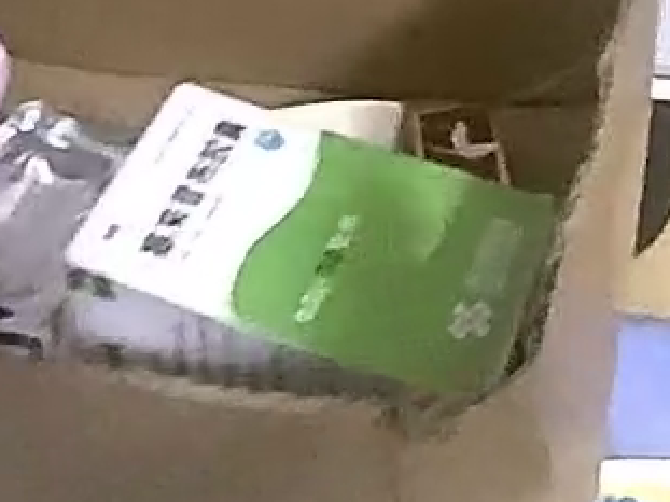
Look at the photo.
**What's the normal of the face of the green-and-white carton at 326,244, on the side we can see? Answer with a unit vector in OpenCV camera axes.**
[0.05, -0.61, -0.79]

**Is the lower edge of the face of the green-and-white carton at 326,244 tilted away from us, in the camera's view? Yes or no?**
no

